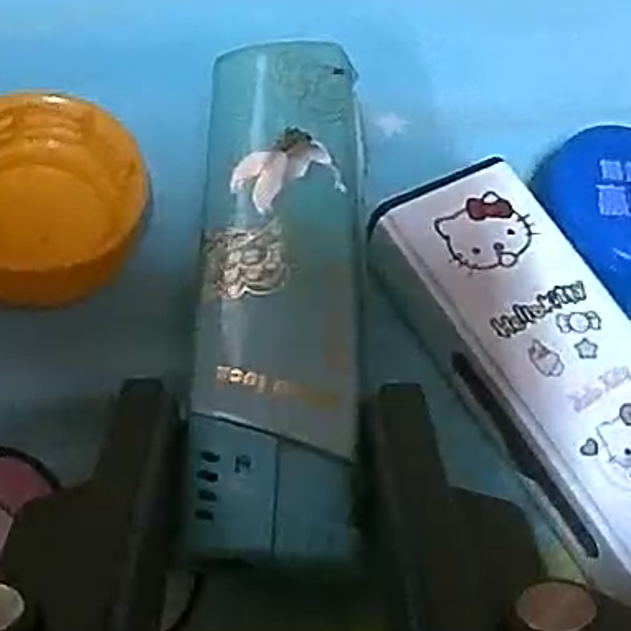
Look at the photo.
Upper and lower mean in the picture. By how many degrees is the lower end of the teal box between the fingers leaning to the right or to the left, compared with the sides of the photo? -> 2 degrees left.
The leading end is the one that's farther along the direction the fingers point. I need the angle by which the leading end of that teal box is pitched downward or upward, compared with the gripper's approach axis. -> 35 degrees up.
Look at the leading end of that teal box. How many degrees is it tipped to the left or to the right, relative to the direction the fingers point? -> 3 degrees right.
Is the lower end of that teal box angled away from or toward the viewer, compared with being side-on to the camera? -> Toward.
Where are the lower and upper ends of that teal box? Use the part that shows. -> <268, 566> and <289, 41>
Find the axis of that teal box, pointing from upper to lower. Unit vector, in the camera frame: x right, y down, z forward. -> [-0.01, 0.86, -0.51]
